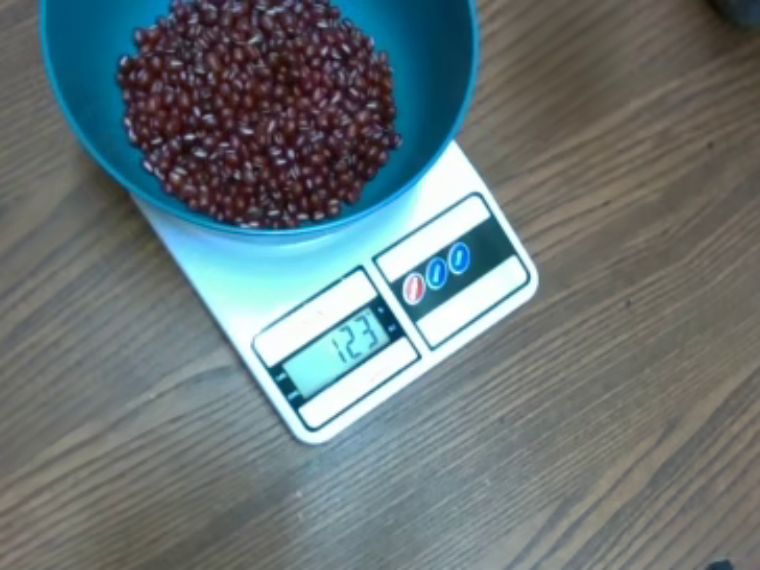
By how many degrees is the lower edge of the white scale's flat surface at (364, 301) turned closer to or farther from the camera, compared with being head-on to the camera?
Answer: 7 deg closer
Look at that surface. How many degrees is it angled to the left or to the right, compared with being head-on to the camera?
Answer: 11 deg right
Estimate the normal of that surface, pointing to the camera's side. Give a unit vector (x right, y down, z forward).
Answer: [0.21, -0.15, -0.97]
